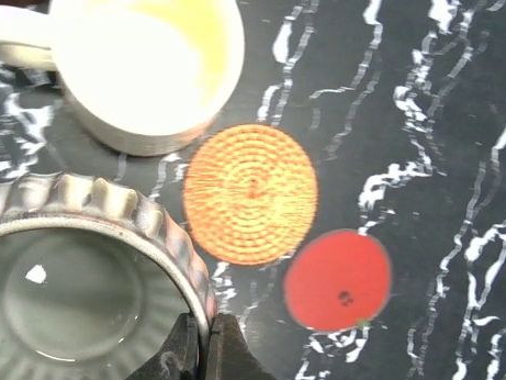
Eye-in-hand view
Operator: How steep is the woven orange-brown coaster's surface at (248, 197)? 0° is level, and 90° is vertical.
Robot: 1 deg
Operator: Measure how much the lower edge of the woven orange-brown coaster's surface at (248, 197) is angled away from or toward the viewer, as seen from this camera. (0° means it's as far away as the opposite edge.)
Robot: 1 deg away
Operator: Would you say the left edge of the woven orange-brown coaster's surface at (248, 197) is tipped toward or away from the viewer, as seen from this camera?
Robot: toward
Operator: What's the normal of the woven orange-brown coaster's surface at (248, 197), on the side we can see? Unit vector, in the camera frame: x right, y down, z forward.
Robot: x=0.25, y=0.01, z=-0.97
